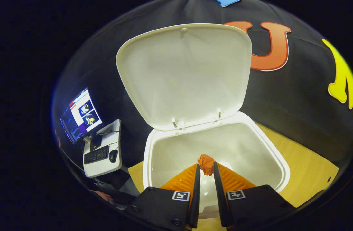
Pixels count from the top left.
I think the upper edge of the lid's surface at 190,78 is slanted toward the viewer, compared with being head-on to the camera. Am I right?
Yep

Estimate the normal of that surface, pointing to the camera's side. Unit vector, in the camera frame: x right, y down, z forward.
(0.06, 0.62, -0.78)

